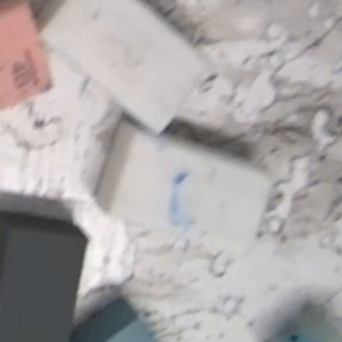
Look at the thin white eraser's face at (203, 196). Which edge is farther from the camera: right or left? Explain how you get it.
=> Normal (right, down, forward): x=0.51, y=0.50, z=-0.70
Result: Right
